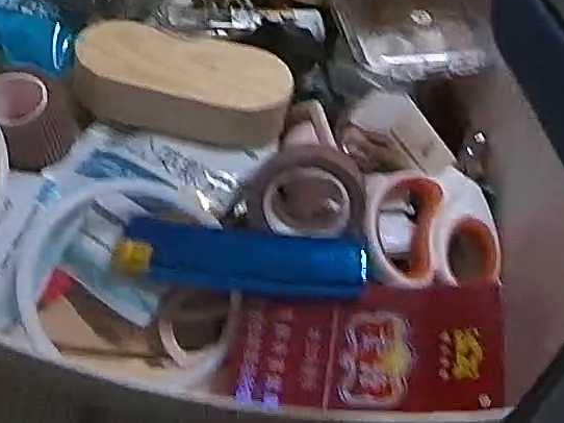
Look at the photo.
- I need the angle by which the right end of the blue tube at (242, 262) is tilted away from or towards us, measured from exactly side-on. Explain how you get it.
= Ends: right (370, 273); left (115, 240)
Axis, left to right (right, down, forward): x=0.99, y=0.12, z=-0.02
Result: 4° towards.
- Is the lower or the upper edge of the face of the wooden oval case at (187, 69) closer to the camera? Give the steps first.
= Normal (right, down, forward): x=0.18, y=-0.62, z=-0.77
Result: Lower.
